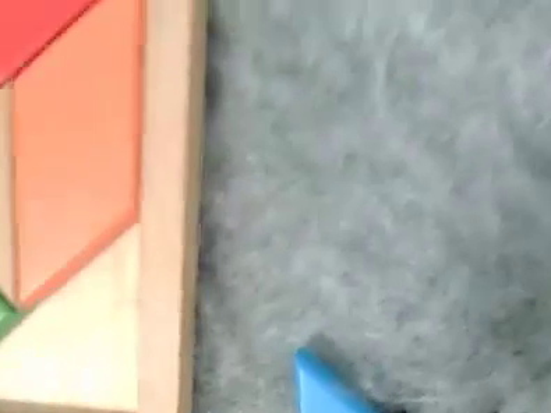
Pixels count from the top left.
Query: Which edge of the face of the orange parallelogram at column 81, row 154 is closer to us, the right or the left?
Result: right
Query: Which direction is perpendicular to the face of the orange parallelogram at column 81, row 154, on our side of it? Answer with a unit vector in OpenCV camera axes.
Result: [-0.21, 0.02, -0.98]
